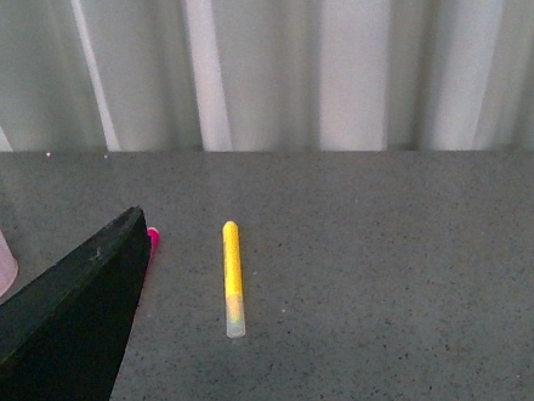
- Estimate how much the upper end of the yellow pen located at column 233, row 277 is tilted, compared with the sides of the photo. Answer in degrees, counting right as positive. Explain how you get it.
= Ends: upper column 229, row 221; lower column 236, row 337
Result: -4
